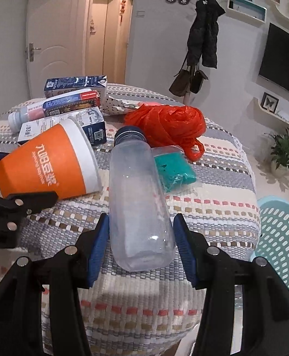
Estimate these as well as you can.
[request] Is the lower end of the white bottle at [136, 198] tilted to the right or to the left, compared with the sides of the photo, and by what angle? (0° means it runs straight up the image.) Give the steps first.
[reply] Ends: lower [145, 270]; upper [129, 125]
Result: 6 deg right
